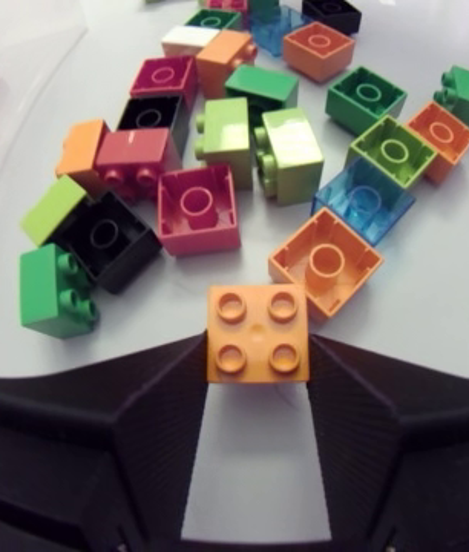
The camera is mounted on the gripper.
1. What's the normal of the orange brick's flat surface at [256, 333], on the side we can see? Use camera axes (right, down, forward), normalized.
[-0.06, -0.23, -0.97]
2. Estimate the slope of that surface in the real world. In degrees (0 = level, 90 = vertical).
6°
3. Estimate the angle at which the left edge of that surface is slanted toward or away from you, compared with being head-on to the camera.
0°
